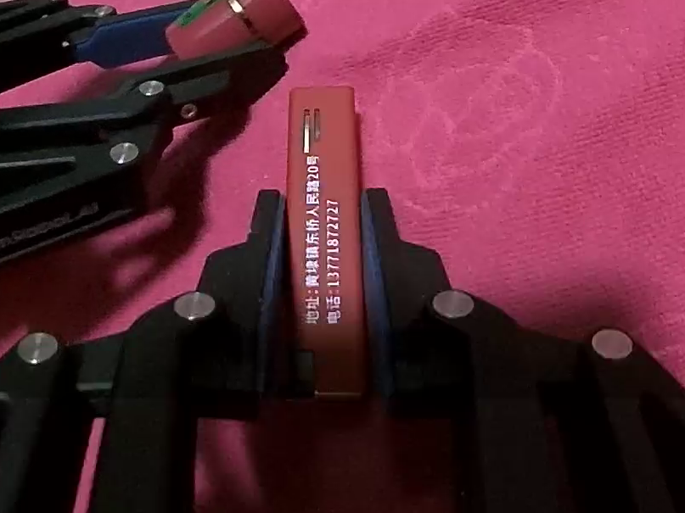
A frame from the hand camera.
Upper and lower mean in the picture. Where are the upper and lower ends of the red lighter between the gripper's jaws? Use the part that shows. 314,86 and 340,400
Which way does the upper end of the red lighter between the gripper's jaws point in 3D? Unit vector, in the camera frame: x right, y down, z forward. [-0.09, -0.94, 0.33]
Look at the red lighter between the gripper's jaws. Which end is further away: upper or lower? upper
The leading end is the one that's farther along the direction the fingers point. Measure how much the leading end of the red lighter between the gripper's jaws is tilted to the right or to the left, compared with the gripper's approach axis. 5 degrees left
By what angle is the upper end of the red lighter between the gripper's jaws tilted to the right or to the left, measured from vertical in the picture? 5 degrees left
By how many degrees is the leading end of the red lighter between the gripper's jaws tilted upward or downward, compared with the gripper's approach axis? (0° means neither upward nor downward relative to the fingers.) 35 degrees up
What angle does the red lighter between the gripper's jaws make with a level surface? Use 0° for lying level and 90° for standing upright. 1 degree
